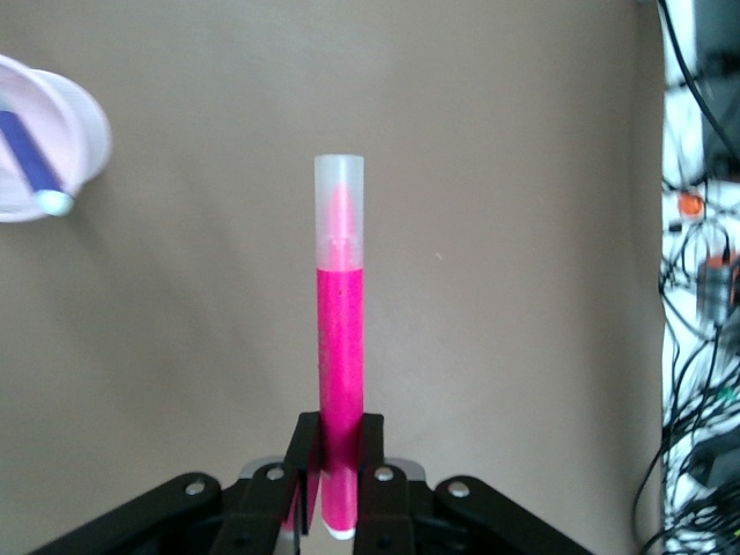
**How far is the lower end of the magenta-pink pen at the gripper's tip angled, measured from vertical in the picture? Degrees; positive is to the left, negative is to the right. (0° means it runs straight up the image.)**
0

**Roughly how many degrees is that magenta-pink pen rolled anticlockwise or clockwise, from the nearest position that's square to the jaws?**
1 degree clockwise

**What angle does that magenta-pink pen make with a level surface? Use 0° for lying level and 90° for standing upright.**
10 degrees

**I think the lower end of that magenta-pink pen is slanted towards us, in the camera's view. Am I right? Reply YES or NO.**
NO

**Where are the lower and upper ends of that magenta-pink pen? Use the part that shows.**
(341, 538) and (339, 155)

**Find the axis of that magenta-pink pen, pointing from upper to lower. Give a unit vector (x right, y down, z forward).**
[-0.01, 0.99, 0.17]

